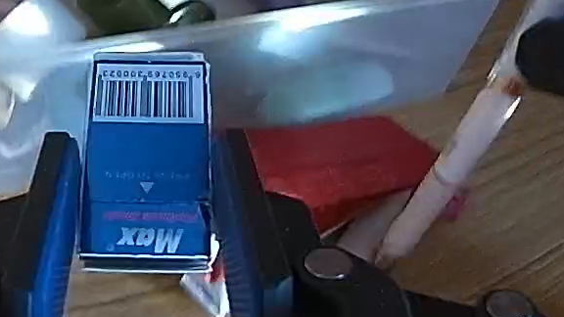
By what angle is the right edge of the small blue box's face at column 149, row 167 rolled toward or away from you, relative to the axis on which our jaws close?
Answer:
Toward me by 5°
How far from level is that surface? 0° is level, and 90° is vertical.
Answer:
19°
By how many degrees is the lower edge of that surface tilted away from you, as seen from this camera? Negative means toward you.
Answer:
-20
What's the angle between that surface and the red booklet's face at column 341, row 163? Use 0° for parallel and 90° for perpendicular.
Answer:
40°
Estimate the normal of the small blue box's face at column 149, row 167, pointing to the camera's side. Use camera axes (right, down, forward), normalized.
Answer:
[0.12, -0.35, -0.93]
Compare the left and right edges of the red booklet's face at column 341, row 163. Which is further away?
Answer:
The right edge
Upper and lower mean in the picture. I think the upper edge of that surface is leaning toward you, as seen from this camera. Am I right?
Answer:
Nope
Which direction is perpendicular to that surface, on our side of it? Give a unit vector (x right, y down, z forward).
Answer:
[0.30, -0.83, -0.47]
